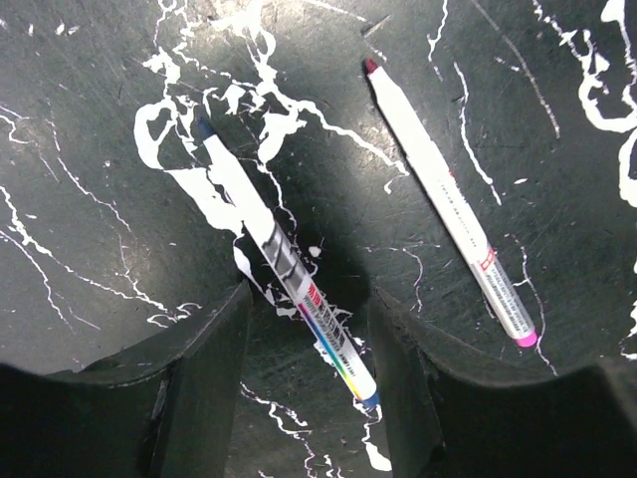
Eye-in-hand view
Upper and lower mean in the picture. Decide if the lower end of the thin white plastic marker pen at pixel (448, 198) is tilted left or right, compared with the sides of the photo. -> right
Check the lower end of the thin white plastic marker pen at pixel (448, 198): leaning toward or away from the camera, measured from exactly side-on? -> away from the camera
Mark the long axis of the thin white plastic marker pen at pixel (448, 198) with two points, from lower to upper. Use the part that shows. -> (529, 346) and (369, 58)
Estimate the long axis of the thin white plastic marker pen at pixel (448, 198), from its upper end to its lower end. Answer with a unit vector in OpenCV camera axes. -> x=0.56, y=0.75, z=0.35
